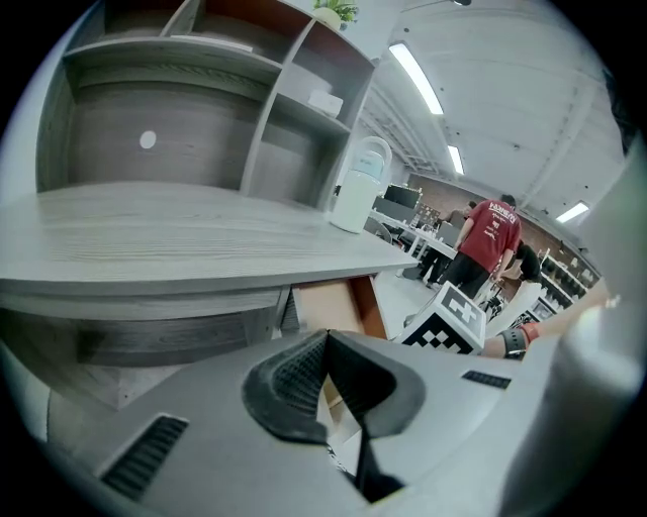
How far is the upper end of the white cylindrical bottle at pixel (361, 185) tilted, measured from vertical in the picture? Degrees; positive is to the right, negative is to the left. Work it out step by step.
Ends: upper (380, 138); lower (343, 229)
Result: 22
